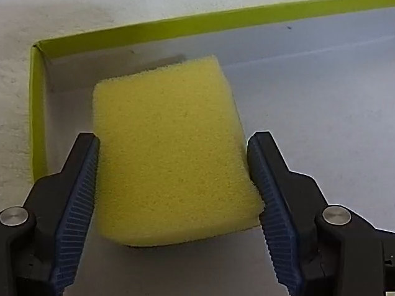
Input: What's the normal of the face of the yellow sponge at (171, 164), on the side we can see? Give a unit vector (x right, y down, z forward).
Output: [-0.10, -0.42, -0.90]
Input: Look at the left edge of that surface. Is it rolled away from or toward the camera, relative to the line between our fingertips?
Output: away from the camera
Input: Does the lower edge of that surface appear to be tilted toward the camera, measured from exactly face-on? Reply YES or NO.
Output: YES
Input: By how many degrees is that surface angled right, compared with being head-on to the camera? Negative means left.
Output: -9
